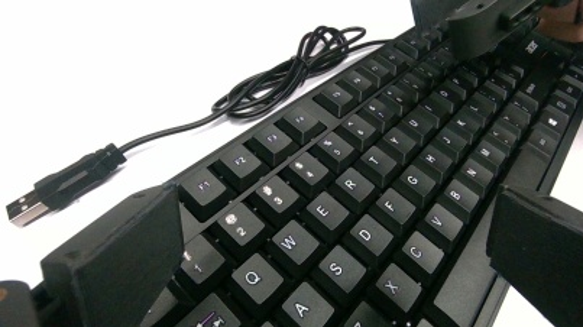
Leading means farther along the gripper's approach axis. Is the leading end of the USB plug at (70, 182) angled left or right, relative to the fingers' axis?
right
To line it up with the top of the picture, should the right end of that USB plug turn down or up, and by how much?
turn it 32 degrees down
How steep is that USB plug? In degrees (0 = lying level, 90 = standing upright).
6 degrees
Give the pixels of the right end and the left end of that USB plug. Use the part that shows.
(120, 151) and (9, 220)
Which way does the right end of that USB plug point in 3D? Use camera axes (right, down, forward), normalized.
x=0.69, y=-0.59, z=0.41
